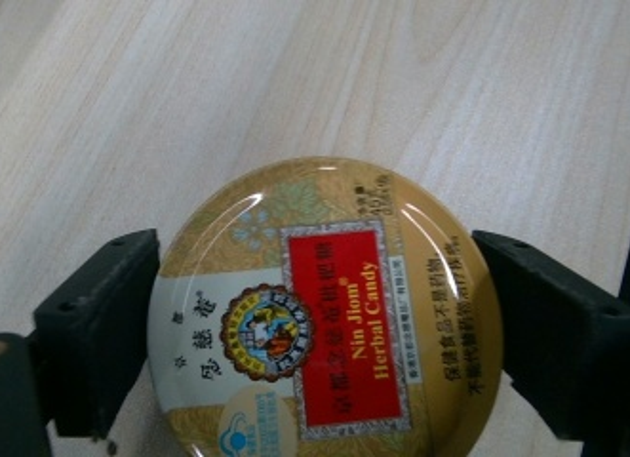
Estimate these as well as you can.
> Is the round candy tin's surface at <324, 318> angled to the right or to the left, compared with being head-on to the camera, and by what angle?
7 degrees right
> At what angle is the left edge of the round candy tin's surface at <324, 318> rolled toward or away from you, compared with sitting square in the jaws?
1 degree toward
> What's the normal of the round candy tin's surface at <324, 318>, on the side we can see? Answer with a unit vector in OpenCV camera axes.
[0.11, -0.19, -0.98]
